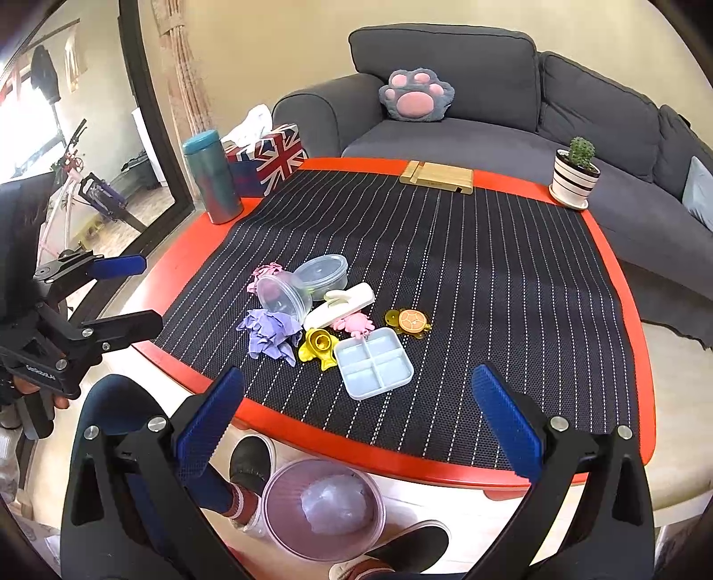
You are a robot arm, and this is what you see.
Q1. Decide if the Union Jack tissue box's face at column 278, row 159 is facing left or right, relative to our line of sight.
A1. right

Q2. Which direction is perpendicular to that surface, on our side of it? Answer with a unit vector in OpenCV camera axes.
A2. x=0.94, y=0.19, z=-0.28

